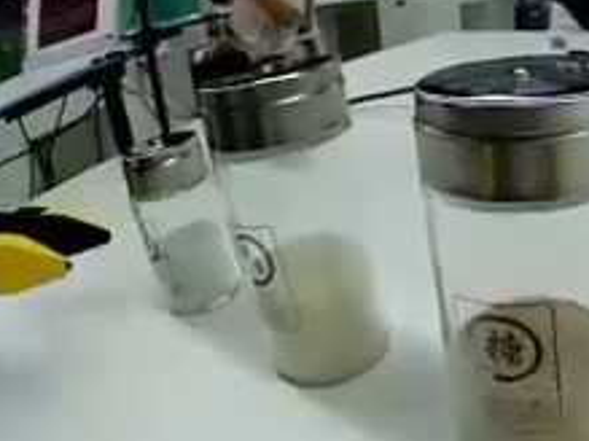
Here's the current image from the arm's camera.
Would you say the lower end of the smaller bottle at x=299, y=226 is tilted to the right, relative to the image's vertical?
Yes.

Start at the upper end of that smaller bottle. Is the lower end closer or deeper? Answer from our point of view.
Deeper.

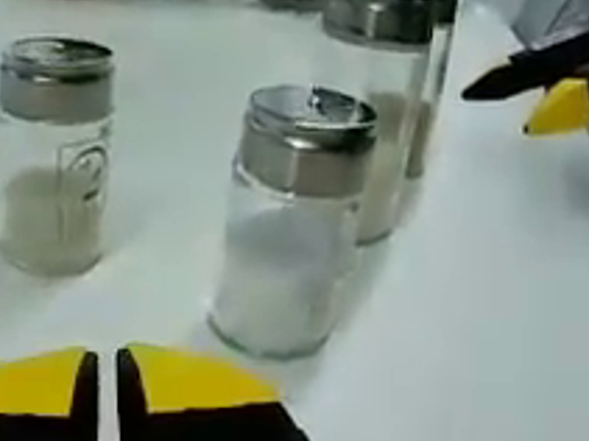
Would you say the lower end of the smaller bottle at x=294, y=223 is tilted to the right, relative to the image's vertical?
No.

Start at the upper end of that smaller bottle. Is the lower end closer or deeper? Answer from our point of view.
Deeper.

